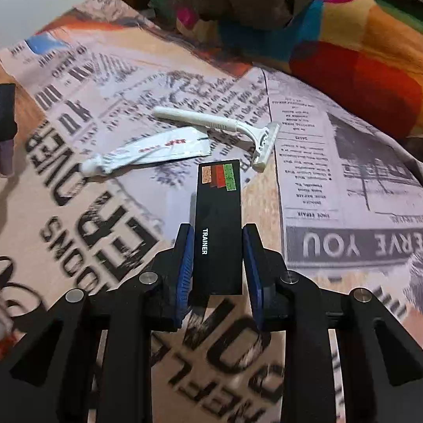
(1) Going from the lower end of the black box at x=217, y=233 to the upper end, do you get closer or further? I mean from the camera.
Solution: further
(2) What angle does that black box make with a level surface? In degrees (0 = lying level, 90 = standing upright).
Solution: 4 degrees
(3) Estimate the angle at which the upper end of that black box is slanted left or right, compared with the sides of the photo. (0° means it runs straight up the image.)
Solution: 0 degrees
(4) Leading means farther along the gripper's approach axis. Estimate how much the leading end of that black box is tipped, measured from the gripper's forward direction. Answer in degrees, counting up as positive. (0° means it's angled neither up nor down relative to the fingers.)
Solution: 42
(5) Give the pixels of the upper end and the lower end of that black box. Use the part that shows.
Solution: x=217, y=159 and x=217, y=305
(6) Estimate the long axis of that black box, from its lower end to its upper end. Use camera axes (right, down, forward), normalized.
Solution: x=0.01, y=-0.91, z=0.41
